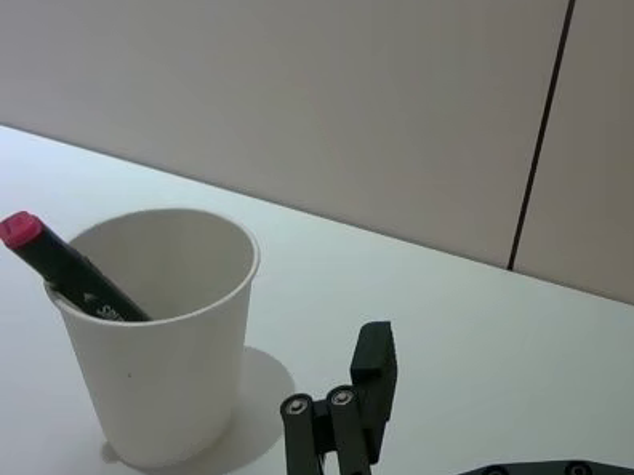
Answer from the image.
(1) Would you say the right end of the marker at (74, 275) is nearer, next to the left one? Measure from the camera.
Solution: No
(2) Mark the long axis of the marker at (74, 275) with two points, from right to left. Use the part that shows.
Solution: (138, 329) and (5, 217)
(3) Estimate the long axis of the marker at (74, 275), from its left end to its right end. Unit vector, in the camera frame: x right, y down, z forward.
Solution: (0.40, 0.61, 0.68)
